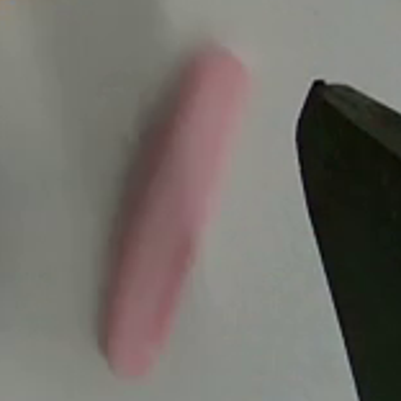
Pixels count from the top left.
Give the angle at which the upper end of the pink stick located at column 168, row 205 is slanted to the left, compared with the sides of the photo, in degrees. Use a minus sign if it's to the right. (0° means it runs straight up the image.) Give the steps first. Ends: upper column 217, row 44; lower column 116, row 372
Result: -17
